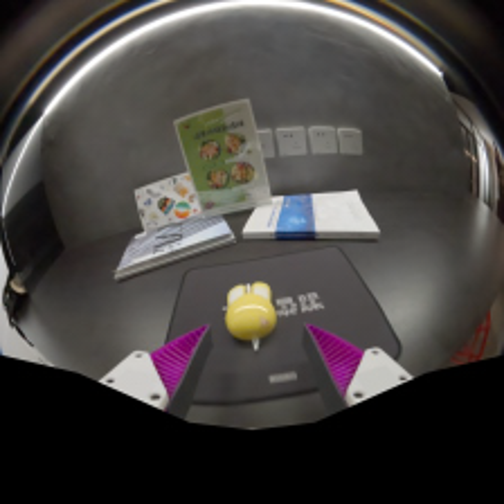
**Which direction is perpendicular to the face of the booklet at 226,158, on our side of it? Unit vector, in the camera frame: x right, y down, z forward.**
(-0.01, 0.54, -0.84)

